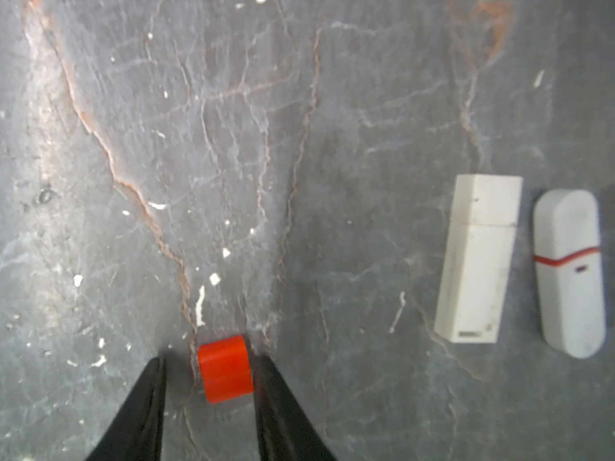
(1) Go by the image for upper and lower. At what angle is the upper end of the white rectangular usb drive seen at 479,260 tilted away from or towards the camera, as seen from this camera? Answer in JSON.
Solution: {"direction": "towards", "degrees": 9}
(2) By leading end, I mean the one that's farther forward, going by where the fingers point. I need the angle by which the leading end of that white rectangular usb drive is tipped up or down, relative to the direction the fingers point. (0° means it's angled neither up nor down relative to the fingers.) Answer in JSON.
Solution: {"direction": "up", "degrees": 70}
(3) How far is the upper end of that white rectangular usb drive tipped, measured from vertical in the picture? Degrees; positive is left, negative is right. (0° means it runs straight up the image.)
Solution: -9
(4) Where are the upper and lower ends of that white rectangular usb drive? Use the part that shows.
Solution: 492,174 and 465,347
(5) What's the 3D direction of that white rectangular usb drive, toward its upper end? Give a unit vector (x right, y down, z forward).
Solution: x=0.10, y=-0.98, z=-0.14
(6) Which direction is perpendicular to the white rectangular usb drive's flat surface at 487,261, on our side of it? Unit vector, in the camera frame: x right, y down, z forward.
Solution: x=0.38, y=0.17, z=-0.91
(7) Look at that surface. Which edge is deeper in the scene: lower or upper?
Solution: Lower.
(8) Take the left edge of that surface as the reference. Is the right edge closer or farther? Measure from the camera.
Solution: Farther.
